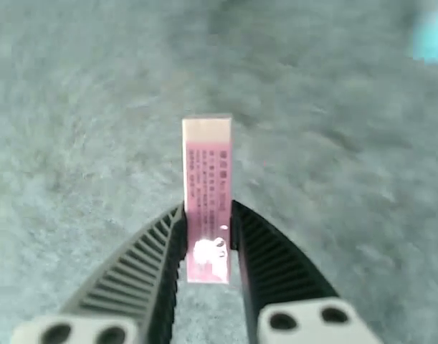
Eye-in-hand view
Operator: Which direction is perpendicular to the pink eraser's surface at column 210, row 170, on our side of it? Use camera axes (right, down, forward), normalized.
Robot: x=-0.03, y=0.34, z=-0.94
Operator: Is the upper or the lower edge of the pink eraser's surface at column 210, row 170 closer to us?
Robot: Upper
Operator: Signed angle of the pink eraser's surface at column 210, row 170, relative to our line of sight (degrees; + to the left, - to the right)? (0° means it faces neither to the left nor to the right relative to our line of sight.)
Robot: 3
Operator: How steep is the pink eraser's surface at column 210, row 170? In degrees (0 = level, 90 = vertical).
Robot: 7°
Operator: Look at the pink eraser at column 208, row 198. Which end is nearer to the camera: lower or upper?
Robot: Upper
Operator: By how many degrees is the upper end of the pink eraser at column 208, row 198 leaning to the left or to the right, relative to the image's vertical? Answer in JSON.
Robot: {"direction": "left", "degrees": 1}
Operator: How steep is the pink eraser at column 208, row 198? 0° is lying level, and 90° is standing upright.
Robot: 1°
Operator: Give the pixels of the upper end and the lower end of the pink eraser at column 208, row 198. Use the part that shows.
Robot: column 206, row 115 and column 209, row 284
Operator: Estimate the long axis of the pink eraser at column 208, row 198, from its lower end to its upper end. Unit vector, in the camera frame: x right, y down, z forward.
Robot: x=-0.01, y=-0.95, z=-0.32
